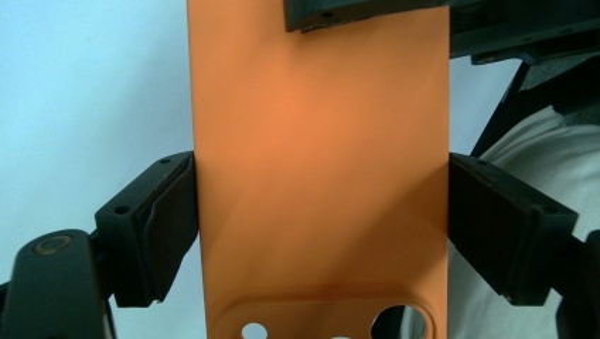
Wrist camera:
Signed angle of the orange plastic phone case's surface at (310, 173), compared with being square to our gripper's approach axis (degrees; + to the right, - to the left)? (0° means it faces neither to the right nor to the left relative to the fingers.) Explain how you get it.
Normal (right, down, forward): x=0.03, y=0.09, z=-1.00
Fingers: x=0.00, y=-0.30, z=0.95
Result: 2
